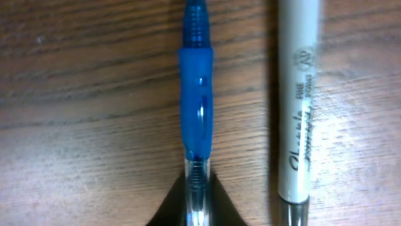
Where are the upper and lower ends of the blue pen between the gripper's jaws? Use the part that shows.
(197,0) and (197,225)
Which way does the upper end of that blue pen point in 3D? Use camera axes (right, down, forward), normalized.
(0.00, -0.96, -0.29)
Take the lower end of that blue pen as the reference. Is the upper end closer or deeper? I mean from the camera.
closer
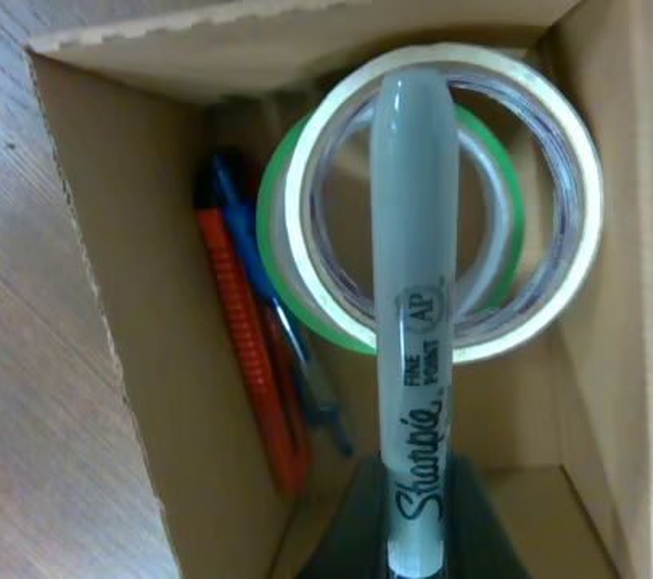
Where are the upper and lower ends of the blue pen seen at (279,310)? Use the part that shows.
(208,158) and (347,457)
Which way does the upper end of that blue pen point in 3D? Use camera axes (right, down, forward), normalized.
(-0.32, -0.82, -0.48)
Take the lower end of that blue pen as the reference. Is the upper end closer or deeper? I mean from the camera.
closer
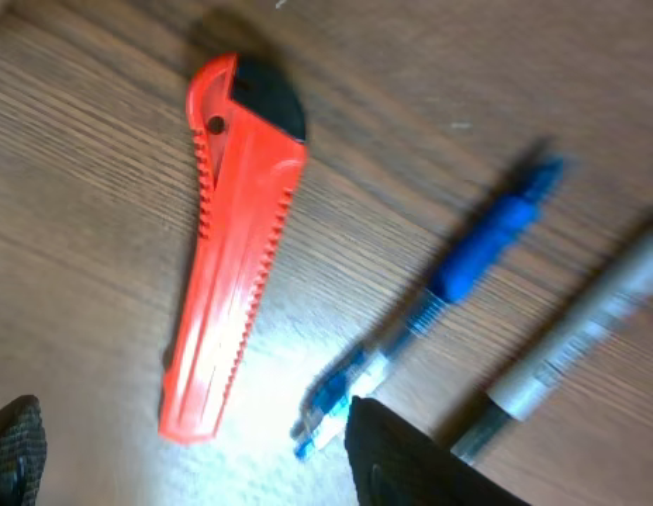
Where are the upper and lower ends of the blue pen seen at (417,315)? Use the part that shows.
(564,160) and (289,449)
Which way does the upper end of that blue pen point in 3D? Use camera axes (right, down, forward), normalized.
(0.60, -0.77, -0.21)
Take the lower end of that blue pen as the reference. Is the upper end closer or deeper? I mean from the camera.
closer
